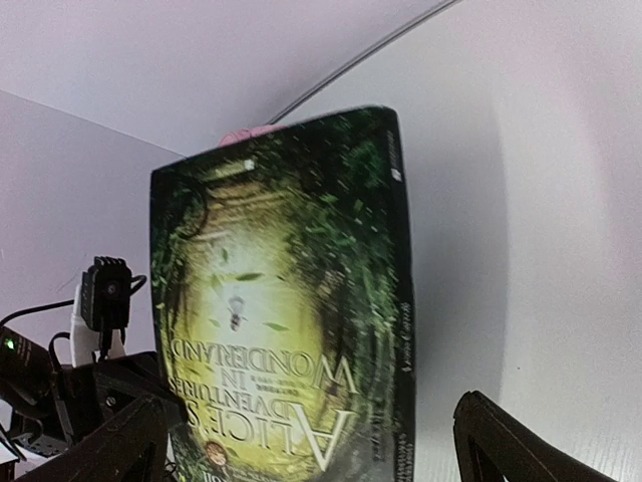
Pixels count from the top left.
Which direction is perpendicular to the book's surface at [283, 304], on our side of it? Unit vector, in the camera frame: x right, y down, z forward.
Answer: (-0.42, -0.06, -0.90)
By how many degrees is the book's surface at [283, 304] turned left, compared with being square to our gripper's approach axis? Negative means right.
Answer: 30
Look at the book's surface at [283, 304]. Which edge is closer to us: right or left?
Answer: right
